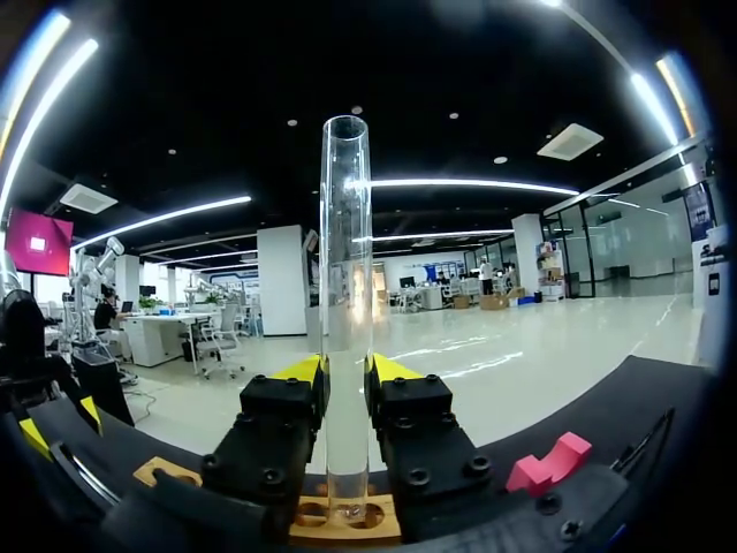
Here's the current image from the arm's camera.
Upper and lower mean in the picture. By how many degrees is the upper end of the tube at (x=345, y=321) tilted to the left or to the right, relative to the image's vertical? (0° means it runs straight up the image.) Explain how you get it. Ends: upper (x=346, y=115); lower (x=348, y=522)
Result: 0 degrees
